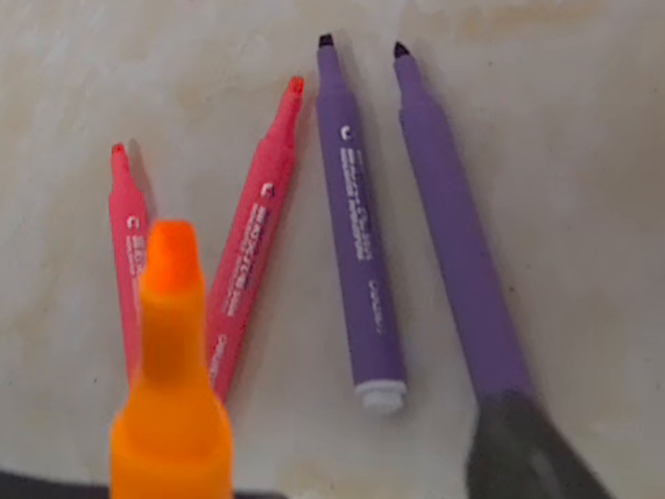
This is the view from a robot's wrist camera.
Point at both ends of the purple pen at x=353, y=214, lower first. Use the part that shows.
x=385, y=414 and x=324, y=34
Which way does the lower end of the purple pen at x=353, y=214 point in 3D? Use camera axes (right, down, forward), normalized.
[0.12, 0.91, -0.39]
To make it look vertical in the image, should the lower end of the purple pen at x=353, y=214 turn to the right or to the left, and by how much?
turn it 9° to the left
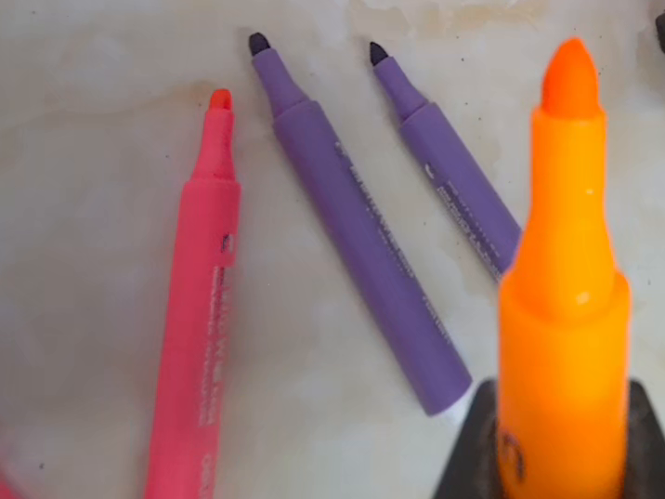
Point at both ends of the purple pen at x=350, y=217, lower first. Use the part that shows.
x=451, y=404 and x=252, y=34
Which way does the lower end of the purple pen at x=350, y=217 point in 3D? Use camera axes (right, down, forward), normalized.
[0.50, 0.86, -0.06]
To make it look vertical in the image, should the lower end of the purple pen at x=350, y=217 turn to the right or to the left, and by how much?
turn it 28° to the left
